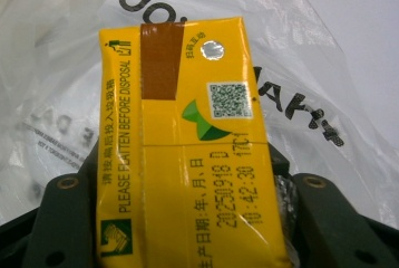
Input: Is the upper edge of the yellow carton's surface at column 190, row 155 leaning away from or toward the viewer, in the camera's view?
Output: Away
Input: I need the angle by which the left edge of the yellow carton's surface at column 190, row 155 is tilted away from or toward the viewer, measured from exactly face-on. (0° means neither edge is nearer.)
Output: 3° toward
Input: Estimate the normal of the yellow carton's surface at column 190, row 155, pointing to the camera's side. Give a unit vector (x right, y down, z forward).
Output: [0.08, -0.28, -0.96]
